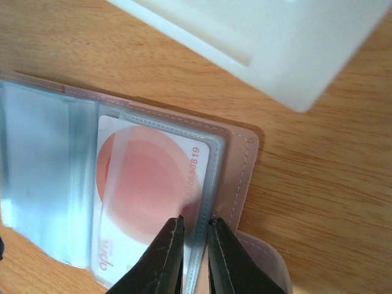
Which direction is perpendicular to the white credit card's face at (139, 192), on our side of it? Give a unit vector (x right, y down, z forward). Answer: [-0.38, 0.16, -0.91]
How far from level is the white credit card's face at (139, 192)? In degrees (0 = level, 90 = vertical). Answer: 3°.
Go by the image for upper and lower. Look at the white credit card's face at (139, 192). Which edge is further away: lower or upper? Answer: Lower.
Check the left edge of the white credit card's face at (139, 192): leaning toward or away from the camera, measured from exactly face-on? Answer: Away.
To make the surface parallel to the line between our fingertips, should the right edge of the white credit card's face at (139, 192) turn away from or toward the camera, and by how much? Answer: Turn it away from the camera by 22°.
